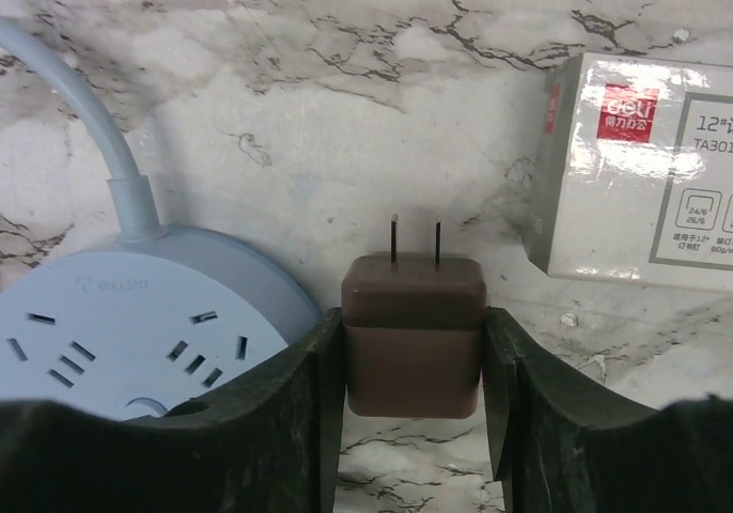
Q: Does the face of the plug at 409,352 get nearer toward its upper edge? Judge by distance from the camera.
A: Yes
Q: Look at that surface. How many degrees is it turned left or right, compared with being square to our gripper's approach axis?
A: Left by 1 deg
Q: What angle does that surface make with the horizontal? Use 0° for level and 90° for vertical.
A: 3 deg
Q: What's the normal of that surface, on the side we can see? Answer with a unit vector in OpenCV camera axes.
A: x=-0.15, y=0.31, z=-0.94
